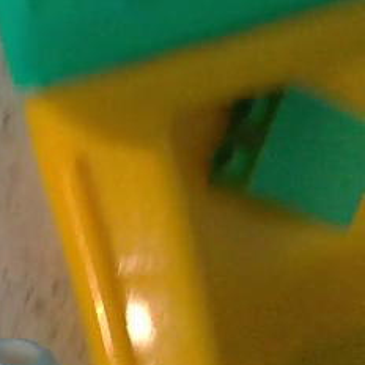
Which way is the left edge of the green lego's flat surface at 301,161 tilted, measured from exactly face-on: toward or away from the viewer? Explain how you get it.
Normal (right, down, forward): x=0.62, y=0.07, z=-0.78
Result: toward
